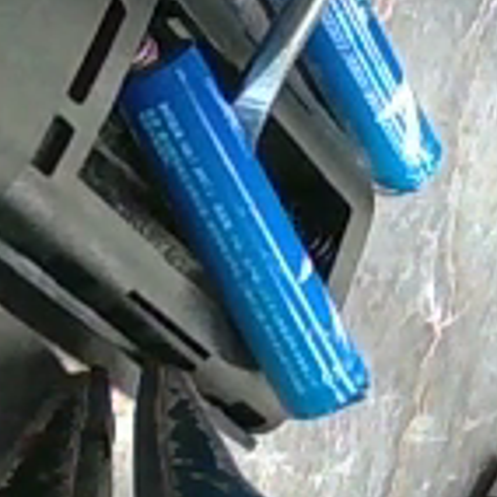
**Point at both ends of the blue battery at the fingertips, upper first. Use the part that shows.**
(153, 50) and (332, 412)

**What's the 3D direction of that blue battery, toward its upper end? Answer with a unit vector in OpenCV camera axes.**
(-0.39, -0.79, -0.48)

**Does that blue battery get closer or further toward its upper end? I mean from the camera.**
Closer

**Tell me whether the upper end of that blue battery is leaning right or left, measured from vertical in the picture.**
Left

